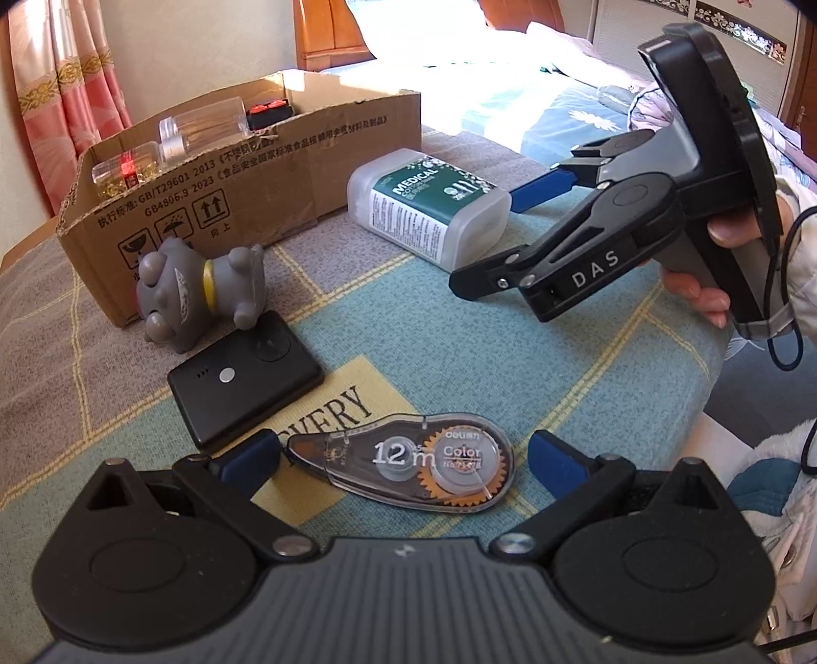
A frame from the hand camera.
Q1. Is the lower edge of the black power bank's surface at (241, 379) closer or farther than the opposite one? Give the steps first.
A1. Normal (right, down, forward): x=0.03, y=-0.63, z=-0.78
Result: closer

